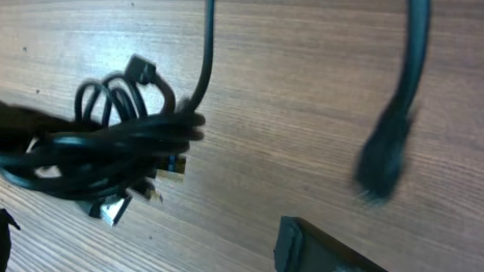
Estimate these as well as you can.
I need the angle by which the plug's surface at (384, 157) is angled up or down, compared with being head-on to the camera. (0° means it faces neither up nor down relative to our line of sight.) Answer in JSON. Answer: {"direction": "up", "degrees": 4}
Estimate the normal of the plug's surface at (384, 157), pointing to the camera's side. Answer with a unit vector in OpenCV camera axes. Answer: x=-0.23, y=-0.12, z=-0.97
